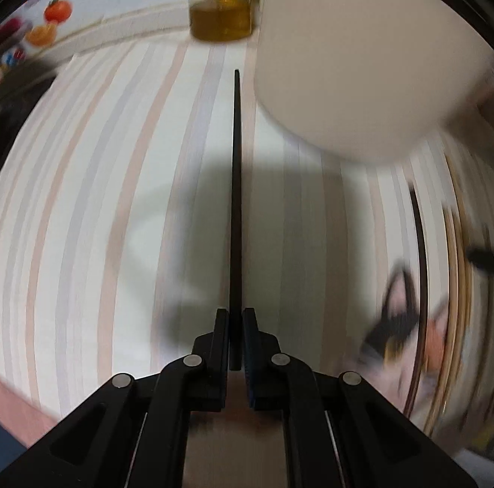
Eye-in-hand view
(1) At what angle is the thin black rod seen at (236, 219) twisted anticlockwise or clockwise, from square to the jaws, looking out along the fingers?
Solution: 1° clockwise
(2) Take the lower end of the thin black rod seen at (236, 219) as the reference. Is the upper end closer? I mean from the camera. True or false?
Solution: false
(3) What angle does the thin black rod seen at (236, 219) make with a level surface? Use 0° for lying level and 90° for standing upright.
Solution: 1°
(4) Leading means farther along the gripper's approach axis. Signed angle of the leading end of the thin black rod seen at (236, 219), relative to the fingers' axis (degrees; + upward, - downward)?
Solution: 62
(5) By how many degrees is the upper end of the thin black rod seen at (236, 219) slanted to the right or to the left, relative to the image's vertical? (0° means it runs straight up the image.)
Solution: 1° to the right
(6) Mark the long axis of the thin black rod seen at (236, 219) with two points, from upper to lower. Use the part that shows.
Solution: (237, 70) and (234, 370)
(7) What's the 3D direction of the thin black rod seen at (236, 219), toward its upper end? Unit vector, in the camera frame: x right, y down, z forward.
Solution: x=0.00, y=-0.96, z=0.26
